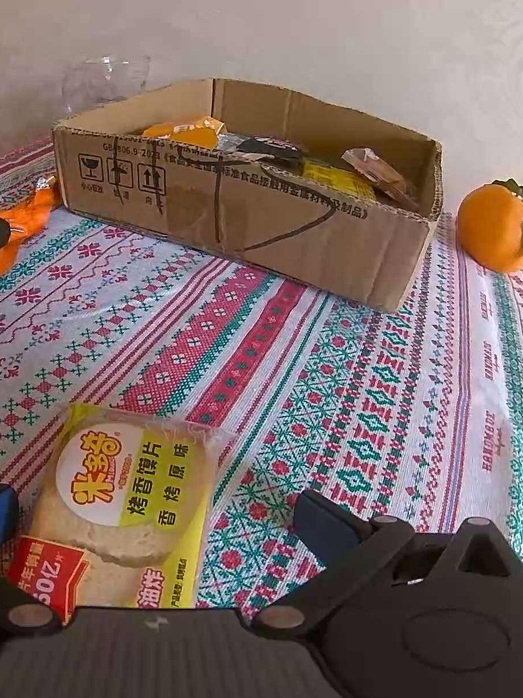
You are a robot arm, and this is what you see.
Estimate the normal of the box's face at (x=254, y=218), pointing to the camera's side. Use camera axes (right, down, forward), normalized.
[-0.38, 0.62, -0.69]

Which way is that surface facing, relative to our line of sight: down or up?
Down

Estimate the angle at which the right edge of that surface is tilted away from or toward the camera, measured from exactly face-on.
Toward by 24 degrees

